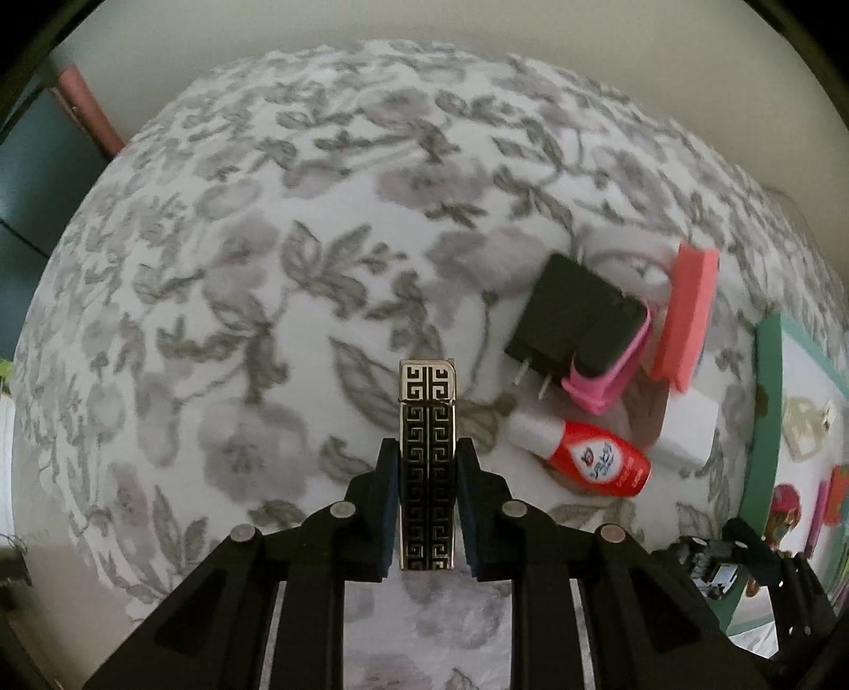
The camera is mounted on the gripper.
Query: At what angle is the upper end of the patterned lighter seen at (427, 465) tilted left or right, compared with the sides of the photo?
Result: Right by 1°.
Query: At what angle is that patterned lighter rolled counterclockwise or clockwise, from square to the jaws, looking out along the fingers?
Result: Clockwise by 1°.
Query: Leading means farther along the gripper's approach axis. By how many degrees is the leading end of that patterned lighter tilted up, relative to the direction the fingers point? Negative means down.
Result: 64
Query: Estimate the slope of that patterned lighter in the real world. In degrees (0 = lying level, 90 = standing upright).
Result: 3°.
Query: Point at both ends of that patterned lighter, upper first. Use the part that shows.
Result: (429, 359) and (425, 570)
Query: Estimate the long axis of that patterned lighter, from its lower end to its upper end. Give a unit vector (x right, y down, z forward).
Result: x=0.01, y=-0.97, z=0.24
